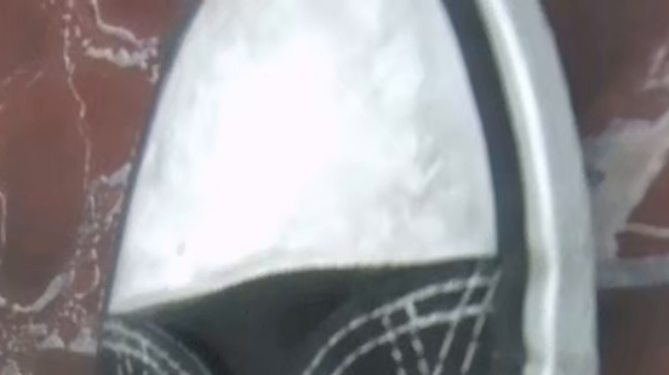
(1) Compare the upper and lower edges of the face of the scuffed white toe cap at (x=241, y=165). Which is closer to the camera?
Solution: The lower edge.
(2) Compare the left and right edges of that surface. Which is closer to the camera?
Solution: The right edge.
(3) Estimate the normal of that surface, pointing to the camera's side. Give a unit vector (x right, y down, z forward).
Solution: x=-0.58, y=-0.38, z=-0.72
